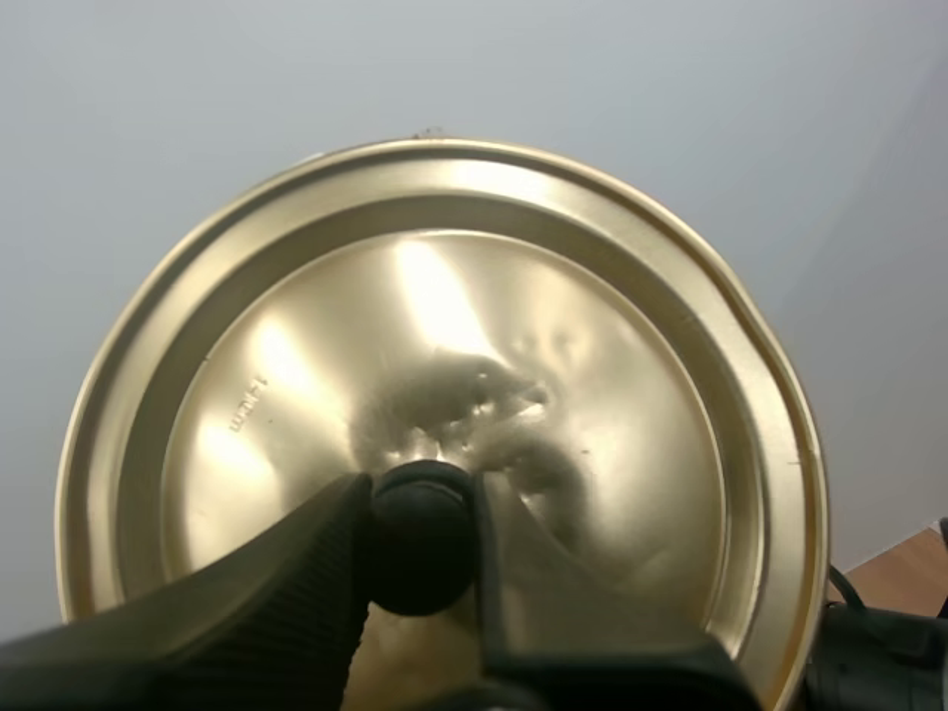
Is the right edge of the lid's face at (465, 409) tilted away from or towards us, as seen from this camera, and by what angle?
5° towards
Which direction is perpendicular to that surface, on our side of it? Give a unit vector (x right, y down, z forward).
x=-0.07, y=-0.06, z=-1.00
